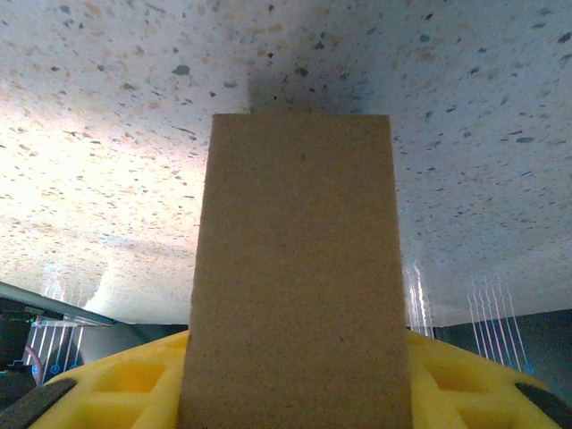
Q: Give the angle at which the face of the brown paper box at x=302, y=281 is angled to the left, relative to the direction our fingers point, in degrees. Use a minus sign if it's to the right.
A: -2
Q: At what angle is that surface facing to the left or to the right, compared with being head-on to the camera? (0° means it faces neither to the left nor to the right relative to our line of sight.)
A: 3 degrees right
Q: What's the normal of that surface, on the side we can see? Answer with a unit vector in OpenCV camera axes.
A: x=0.01, y=-0.24, z=-0.97
